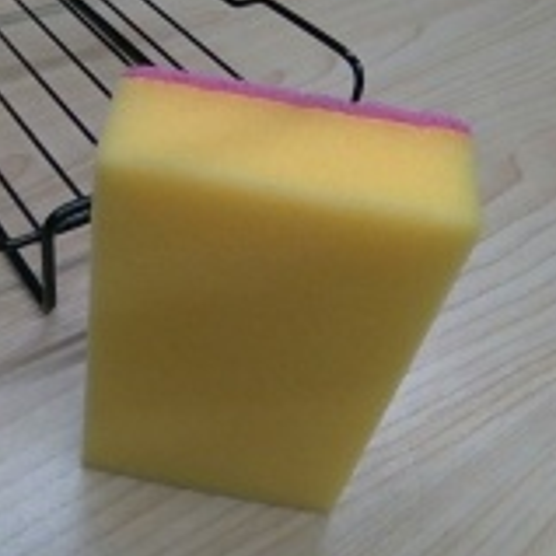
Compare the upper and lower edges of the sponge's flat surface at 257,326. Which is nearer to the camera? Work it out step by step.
Normal (right, down, forward): (-0.01, 0.71, -0.70)
Result: upper

